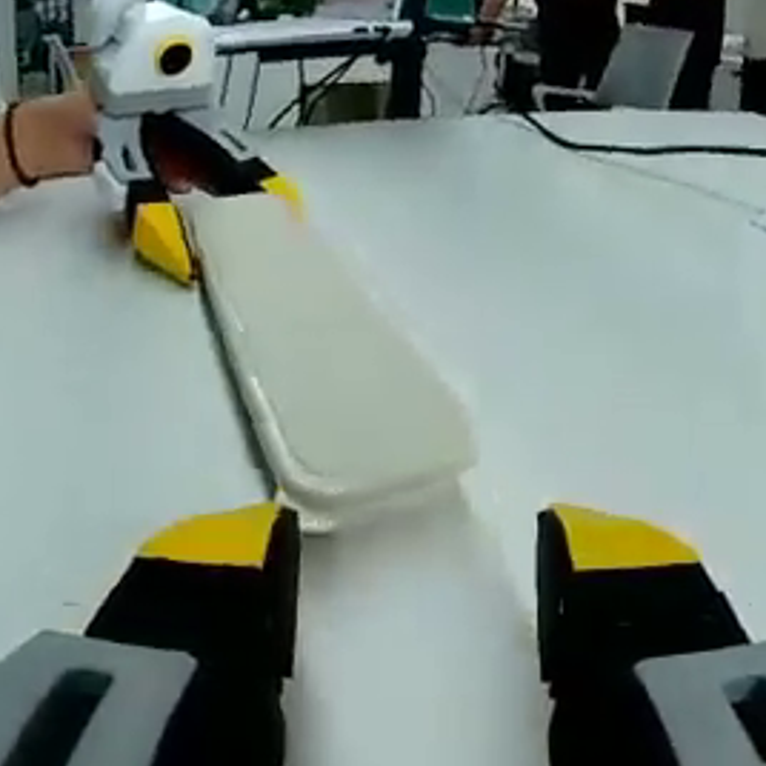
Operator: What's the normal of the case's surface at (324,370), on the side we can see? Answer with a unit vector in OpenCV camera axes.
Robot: x=0.00, y=-0.80, z=-0.60
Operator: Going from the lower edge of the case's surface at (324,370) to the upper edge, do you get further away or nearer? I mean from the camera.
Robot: further away
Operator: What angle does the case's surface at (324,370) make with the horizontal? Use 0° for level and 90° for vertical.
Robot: 2 degrees
